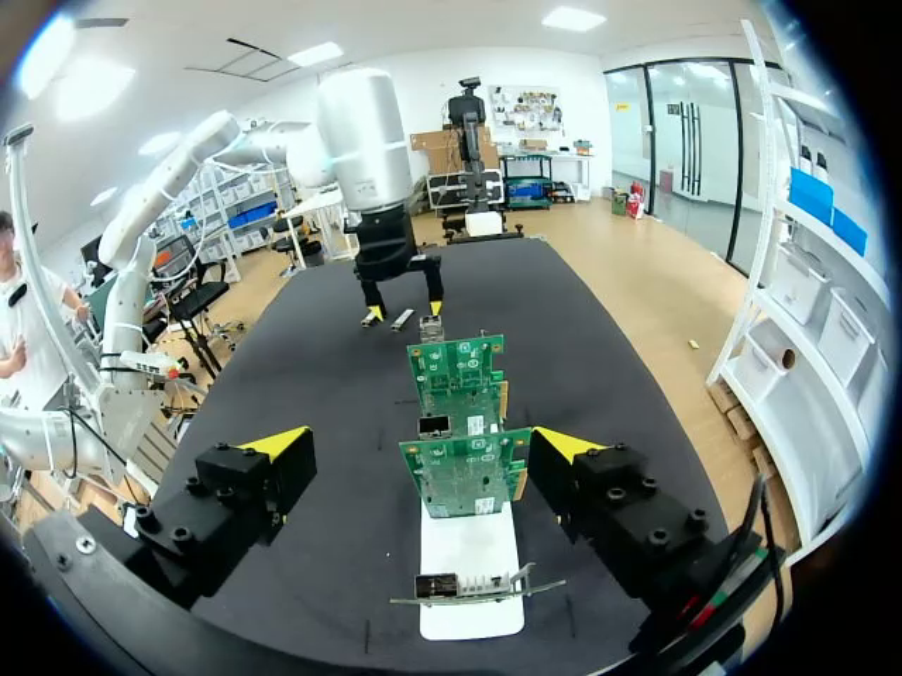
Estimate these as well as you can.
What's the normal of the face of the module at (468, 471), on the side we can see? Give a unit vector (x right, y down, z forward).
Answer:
[0.06, 0.60, -0.80]
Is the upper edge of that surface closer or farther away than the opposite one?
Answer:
closer
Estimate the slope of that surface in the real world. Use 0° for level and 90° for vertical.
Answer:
89 degrees
